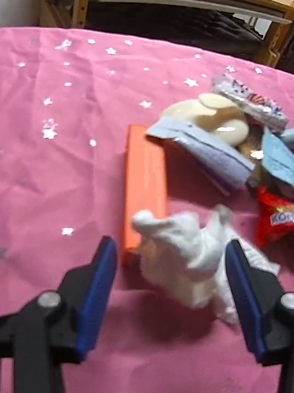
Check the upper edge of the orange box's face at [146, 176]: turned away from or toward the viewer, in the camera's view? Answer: away from the viewer
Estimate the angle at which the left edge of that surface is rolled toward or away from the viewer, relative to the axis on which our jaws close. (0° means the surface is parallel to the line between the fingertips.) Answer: 16° toward the viewer
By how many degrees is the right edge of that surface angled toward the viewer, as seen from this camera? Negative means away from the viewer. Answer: -17
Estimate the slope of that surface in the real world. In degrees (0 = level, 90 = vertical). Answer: 2°
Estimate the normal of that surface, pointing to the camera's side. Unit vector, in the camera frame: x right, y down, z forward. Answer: (0.23, -0.54, -0.81)
